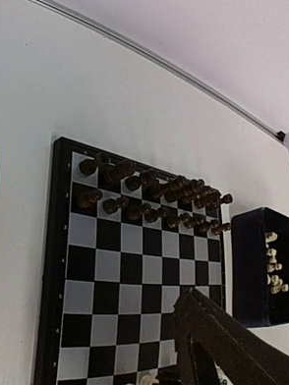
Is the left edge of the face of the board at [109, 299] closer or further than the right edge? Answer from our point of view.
closer
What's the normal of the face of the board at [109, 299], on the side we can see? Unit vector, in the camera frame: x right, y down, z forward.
(0.69, -0.27, -0.67)
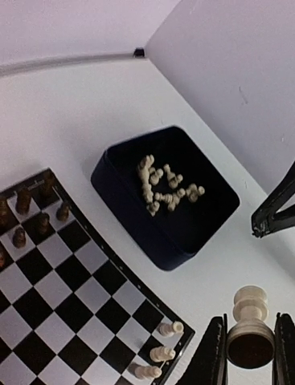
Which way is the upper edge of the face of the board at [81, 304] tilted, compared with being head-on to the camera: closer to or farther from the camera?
farther from the camera
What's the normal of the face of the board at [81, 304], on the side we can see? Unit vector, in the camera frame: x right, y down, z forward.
(0.46, -0.52, -0.72)
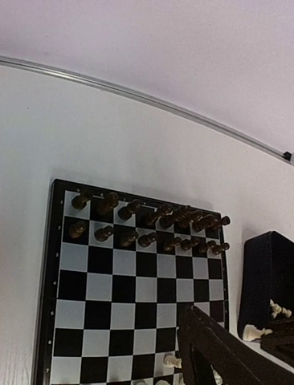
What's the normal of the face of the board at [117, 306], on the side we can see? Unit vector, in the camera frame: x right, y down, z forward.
(0.53, -0.40, -0.75)
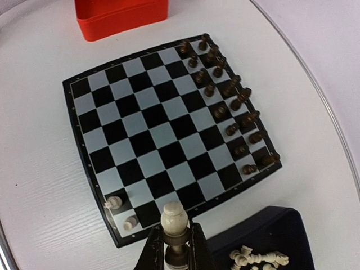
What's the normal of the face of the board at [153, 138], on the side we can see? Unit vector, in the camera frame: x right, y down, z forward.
(0.11, -0.26, -0.96)
